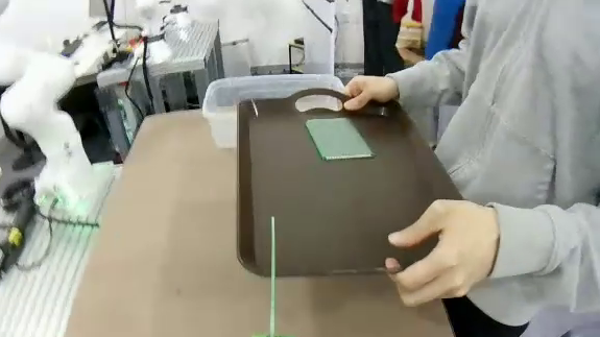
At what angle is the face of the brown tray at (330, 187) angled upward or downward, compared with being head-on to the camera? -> 50 deg upward
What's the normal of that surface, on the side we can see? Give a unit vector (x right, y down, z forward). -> (0.03, -0.79, -0.61)
